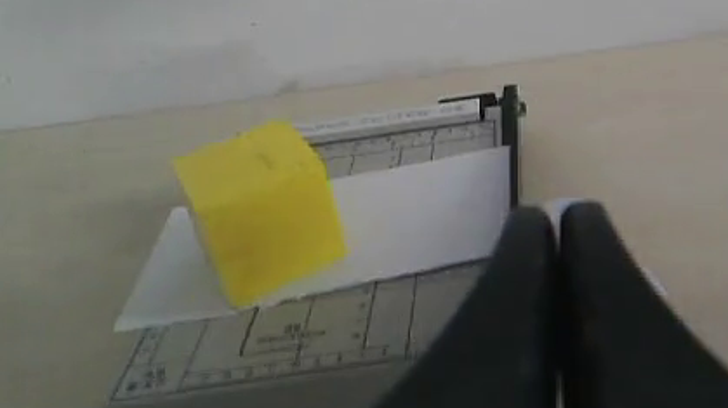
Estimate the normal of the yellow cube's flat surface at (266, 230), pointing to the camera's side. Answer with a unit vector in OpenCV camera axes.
x=0.40, y=0.43, z=-0.81
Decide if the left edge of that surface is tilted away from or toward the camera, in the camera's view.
Toward.
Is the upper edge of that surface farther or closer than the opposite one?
Closer.
